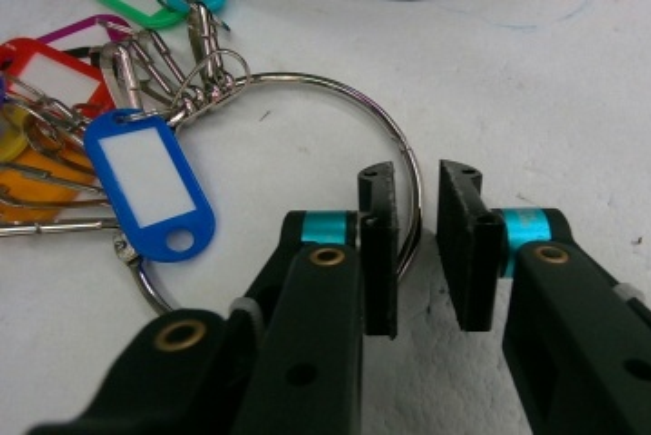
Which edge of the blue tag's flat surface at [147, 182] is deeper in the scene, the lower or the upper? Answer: upper
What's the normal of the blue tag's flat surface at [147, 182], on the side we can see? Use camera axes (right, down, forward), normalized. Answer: x=0.32, y=-0.37, z=-0.87
